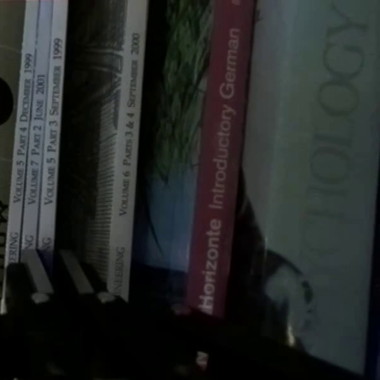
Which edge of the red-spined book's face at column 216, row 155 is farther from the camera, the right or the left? Right.
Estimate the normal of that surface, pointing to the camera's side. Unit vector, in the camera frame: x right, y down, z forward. [0.50, -0.07, -0.86]
